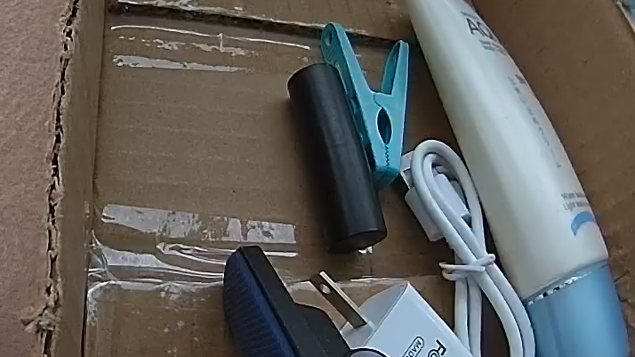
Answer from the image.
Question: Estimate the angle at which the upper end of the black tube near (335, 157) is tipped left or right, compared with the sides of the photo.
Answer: left by 13 degrees

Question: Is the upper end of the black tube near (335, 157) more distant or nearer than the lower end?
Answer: more distant

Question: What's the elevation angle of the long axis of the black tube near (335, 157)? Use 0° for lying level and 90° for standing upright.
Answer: 0 degrees

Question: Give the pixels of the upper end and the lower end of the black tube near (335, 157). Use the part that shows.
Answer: (310, 65) and (355, 251)

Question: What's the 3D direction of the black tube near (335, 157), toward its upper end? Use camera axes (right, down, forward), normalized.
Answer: [-0.21, -0.90, 0.38]

